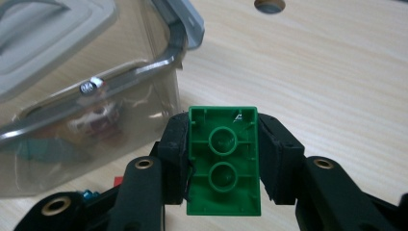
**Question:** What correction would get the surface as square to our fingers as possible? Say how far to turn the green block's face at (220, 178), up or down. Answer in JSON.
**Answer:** {"turn": "down", "degrees": 38}

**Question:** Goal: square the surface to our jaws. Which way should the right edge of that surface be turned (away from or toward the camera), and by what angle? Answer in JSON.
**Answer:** {"turn": "toward", "degrees": 2}

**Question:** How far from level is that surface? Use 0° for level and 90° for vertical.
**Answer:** 8°

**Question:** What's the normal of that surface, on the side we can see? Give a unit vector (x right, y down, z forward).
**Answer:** (0.04, -0.34, -0.94)

